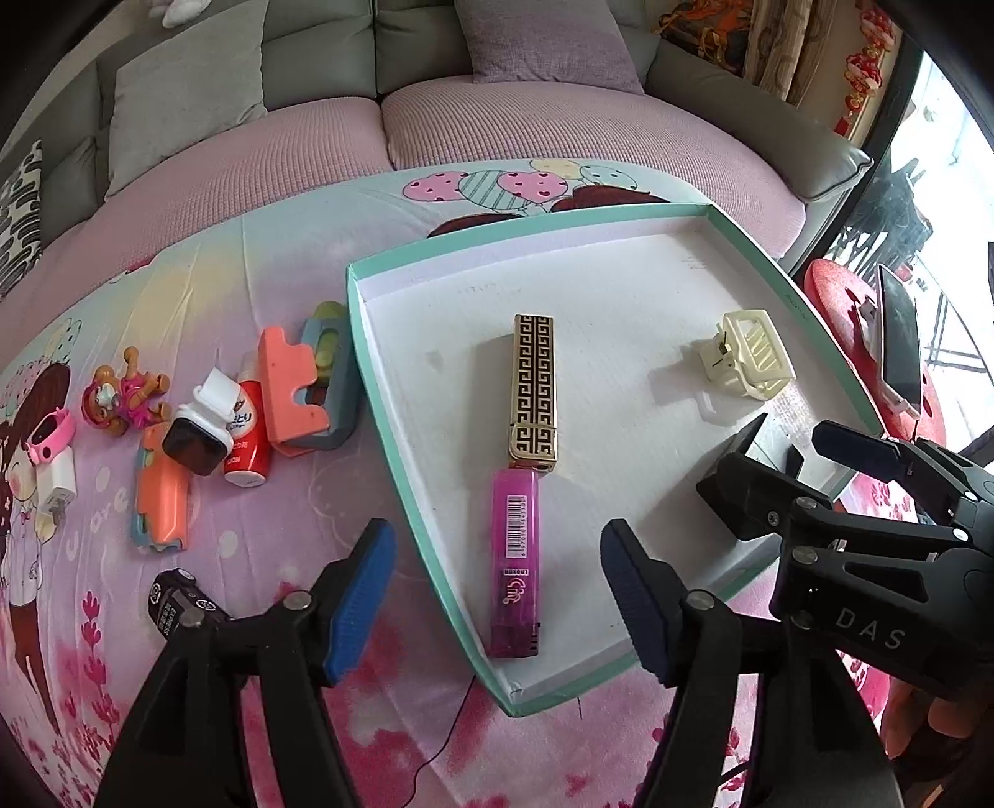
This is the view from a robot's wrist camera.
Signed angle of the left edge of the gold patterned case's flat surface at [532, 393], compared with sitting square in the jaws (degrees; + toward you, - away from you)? 1
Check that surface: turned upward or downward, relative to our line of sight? Up.
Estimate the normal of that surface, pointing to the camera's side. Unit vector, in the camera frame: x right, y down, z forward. (0.04, -0.48, -0.88)
